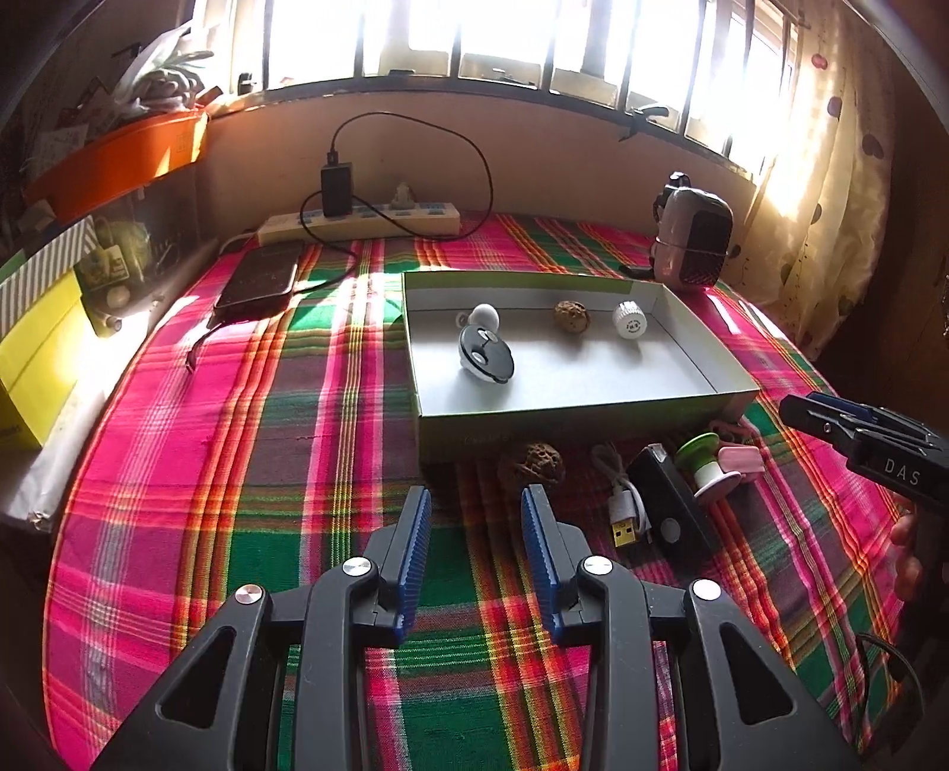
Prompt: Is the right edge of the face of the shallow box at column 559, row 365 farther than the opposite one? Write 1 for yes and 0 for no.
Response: 1

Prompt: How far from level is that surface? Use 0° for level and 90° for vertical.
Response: 1 degree.

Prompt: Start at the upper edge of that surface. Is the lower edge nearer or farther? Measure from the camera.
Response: Nearer.

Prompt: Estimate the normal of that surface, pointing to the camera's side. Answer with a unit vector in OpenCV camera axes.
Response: (0.11, -0.72, -0.69)

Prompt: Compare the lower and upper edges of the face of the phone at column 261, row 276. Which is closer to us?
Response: Lower.

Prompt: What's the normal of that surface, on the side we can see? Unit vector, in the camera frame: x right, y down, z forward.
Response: (0.08, -0.76, -0.65)

